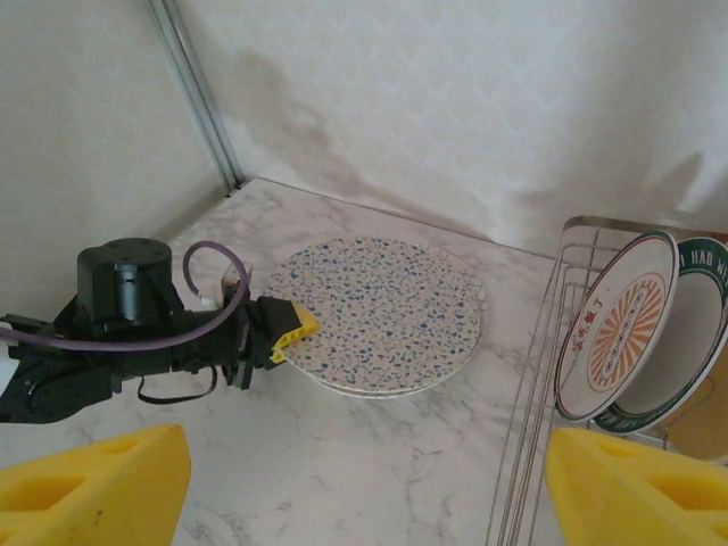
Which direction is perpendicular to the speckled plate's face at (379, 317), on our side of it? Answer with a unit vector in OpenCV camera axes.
x=0.07, y=-0.75, z=-0.66
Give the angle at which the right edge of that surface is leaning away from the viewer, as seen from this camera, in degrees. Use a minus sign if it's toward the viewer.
7
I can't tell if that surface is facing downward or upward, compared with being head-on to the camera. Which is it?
up
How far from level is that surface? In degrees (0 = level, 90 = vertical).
14 deg
